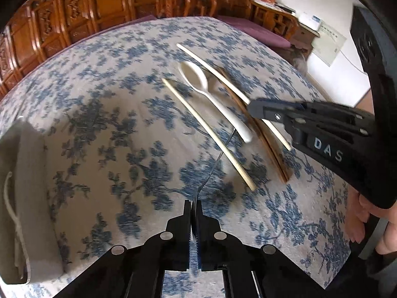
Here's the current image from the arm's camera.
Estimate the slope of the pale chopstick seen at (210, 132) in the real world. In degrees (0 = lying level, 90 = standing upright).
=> 1°
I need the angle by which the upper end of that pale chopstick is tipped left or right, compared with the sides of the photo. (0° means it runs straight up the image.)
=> left by 40°
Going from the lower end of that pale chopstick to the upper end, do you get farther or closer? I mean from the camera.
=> farther
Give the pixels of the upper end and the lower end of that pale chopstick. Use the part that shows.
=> (162, 78) and (255, 189)
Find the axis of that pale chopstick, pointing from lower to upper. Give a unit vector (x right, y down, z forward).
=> x=-0.55, y=-0.74, z=0.38
